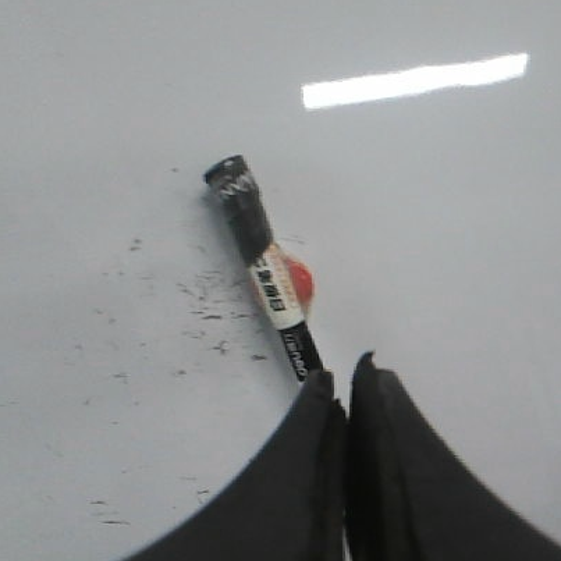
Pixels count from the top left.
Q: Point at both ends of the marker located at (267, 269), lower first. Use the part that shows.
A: (312, 376) and (221, 160)
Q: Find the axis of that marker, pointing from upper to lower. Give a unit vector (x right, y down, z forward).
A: x=0.37, y=0.90, z=0.24
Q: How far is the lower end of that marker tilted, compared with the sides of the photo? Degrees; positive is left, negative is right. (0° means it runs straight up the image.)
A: -23
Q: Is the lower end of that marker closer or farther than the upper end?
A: farther
